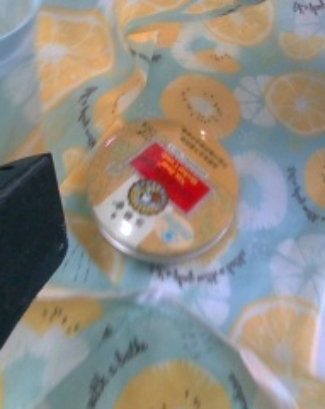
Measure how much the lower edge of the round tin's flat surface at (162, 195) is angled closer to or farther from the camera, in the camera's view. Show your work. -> Normal (right, down, forward): (0.09, -0.39, -0.92)
Result: Closer by 25°.
